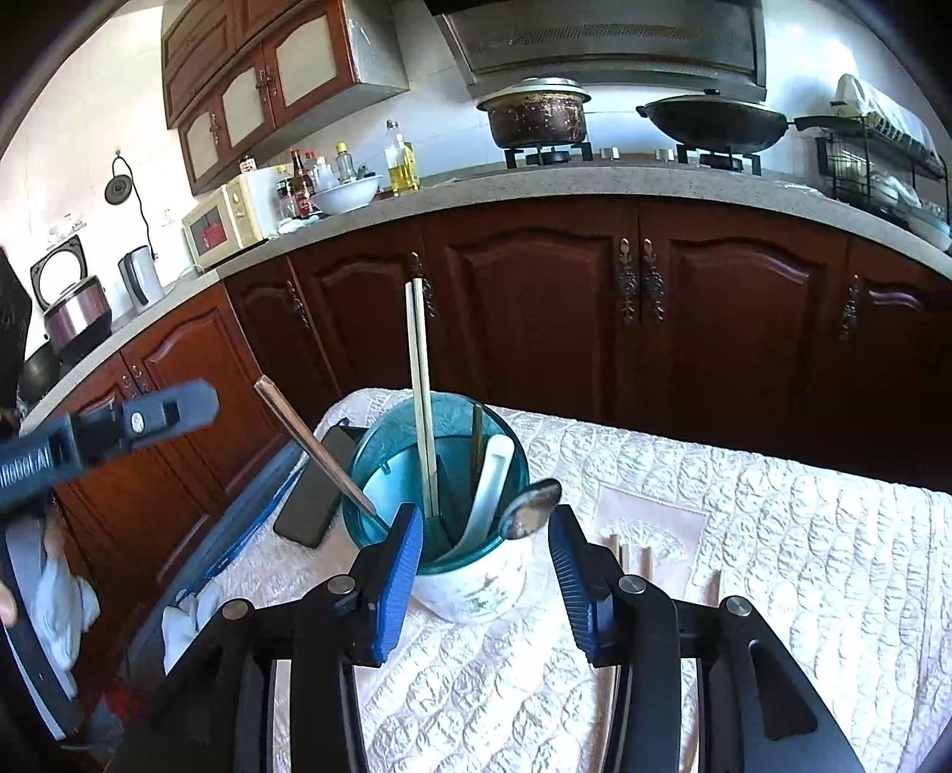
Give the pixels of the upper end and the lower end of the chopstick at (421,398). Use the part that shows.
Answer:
(414,278) and (433,517)
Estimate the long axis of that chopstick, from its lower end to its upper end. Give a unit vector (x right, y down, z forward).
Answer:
(-0.06, -1.00, -0.08)
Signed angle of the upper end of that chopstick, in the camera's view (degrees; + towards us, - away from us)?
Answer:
6
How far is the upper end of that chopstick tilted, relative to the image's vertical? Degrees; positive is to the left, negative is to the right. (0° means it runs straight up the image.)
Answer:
5
